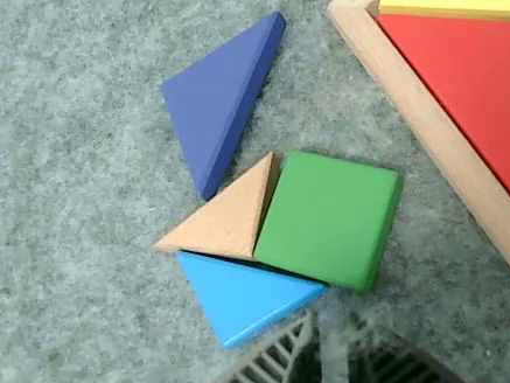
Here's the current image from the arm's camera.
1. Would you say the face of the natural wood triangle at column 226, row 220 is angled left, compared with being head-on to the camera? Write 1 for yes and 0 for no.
1
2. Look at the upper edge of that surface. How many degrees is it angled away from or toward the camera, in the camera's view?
Away from the camera by 22°
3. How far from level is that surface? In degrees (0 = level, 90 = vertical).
7°
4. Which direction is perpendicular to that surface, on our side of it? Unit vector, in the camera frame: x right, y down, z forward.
[-0.49, -0.37, -0.79]
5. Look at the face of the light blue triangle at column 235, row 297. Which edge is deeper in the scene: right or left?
The left edge
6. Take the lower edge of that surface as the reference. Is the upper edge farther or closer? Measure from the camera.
Farther
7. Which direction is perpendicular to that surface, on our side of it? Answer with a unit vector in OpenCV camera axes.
[-0.44, -0.34, -0.83]
